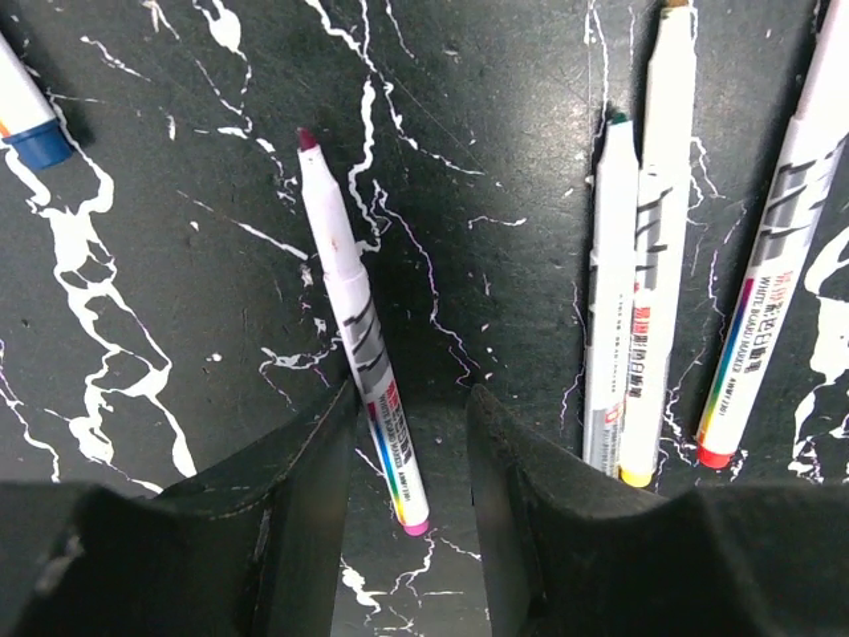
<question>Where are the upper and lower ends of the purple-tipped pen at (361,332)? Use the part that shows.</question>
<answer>(301,129) and (421,534)</answer>
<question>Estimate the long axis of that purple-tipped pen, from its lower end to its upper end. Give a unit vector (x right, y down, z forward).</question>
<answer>x=-0.17, y=-0.81, z=-0.55</answer>
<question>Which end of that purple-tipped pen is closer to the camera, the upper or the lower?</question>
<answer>Upper</answer>
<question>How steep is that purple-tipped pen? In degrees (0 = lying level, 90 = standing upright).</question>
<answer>0°</answer>
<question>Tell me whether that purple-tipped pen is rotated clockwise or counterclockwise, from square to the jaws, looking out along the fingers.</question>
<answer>Counterclockwise</answer>
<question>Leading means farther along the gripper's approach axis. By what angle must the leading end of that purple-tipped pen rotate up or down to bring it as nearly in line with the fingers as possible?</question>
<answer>Turn it down by 75°</answer>
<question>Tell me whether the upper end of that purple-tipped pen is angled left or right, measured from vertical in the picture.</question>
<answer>Left</answer>
